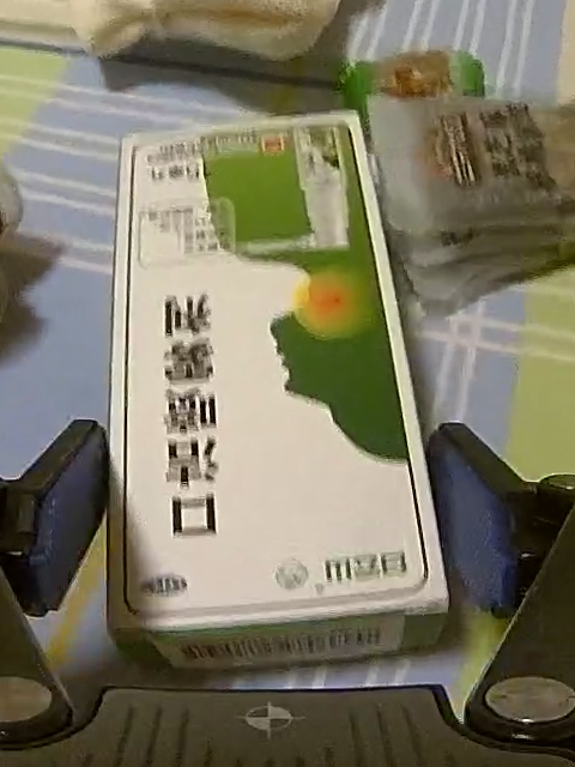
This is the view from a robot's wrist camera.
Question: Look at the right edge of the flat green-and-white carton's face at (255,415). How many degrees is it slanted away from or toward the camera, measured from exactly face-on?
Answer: toward by 6°

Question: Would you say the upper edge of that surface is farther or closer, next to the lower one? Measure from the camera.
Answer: farther

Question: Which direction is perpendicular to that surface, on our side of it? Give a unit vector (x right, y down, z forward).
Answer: [-0.07, -0.49, -0.87]

